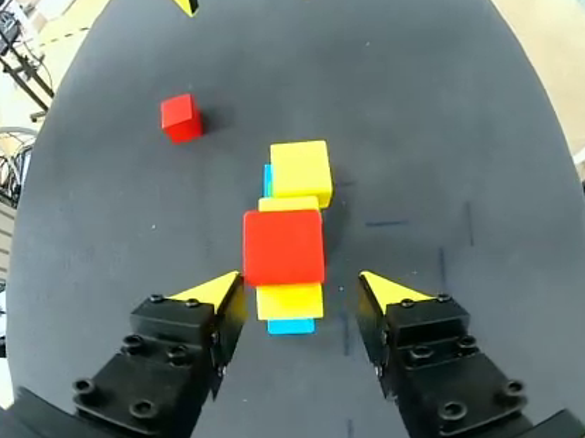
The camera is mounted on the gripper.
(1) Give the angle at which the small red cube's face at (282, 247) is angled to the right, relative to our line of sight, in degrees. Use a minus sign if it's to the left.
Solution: -5
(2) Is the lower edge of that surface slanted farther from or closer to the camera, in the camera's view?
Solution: Closer
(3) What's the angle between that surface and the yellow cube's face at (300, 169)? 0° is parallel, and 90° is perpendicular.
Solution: 0 degrees
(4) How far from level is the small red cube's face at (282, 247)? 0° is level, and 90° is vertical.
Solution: 1 degree
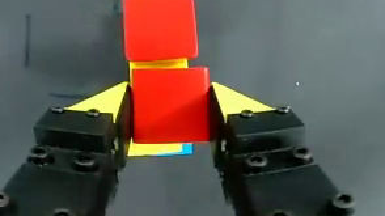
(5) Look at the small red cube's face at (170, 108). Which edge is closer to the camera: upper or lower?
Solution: Upper
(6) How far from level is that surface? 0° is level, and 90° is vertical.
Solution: 10 degrees
